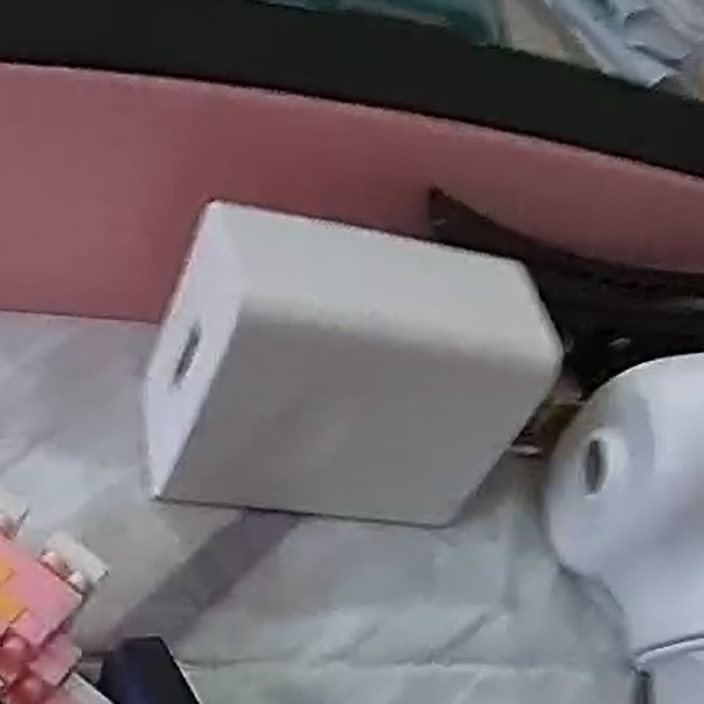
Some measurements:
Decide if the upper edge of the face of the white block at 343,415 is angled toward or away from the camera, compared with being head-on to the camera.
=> Toward.
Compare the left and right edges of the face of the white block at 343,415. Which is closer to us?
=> Left.
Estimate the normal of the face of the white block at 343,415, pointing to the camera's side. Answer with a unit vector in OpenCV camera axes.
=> [0.24, 0.66, -0.71]
